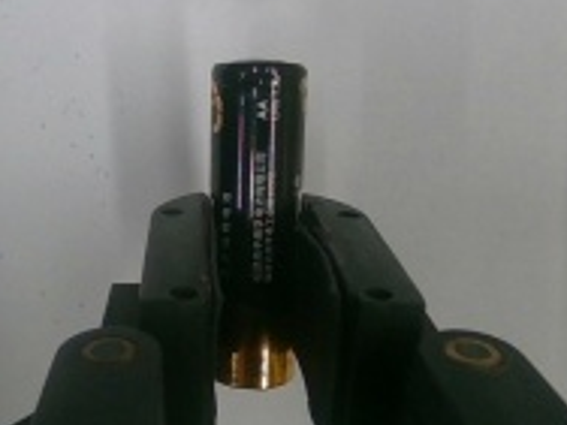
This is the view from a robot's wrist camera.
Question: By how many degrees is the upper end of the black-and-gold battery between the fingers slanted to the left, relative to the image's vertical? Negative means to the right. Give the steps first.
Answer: Ends: upper (x=267, y=61); lower (x=248, y=387)
Result: -3

